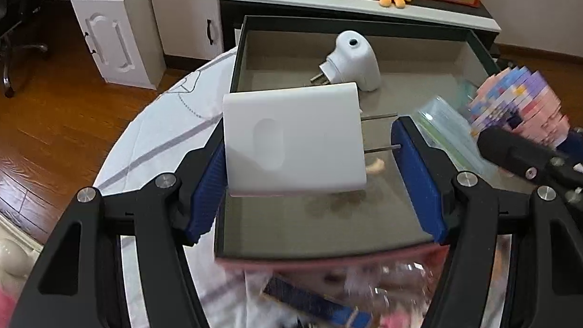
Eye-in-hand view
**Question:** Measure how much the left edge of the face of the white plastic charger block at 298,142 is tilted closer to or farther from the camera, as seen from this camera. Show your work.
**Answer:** Normal (right, down, forward): x=-0.10, y=0.07, z=-0.99
Result: Farther from the camera by 5 deg

